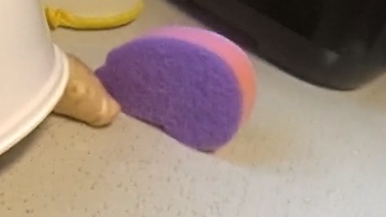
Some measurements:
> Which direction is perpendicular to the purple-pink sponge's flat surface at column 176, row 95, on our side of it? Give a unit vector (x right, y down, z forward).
x=-0.39, y=0.39, z=-0.84
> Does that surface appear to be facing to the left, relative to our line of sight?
Yes.
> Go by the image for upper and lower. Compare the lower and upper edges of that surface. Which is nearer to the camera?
Upper.
